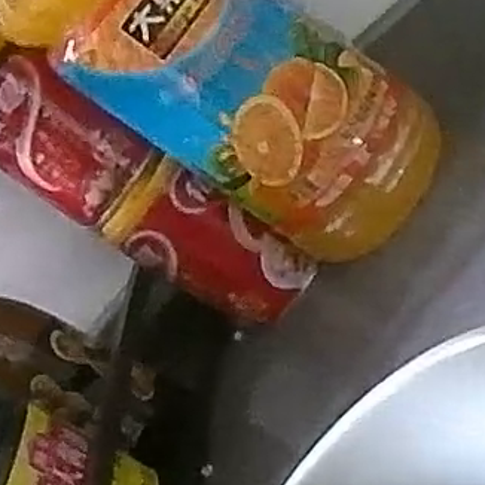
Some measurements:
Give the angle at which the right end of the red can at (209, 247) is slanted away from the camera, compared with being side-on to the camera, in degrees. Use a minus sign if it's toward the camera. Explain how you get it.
Ends: right (295, 306); left (123, 189)
Axis, left to right (right, down, forward): [0.79, 0.53, 0.30]
Result: 16
